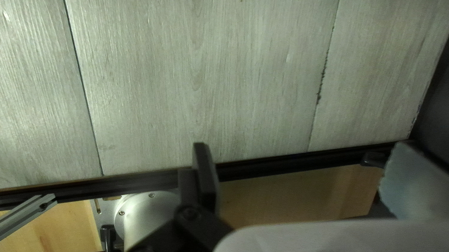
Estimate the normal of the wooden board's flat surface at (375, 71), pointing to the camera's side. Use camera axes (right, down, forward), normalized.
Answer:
x=0.27, y=0.47, z=-0.84
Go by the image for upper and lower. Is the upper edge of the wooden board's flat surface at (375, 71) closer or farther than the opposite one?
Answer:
Closer.
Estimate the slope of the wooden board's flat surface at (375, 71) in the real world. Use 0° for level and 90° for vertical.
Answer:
1°.
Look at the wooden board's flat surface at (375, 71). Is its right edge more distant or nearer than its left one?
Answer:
More distant.
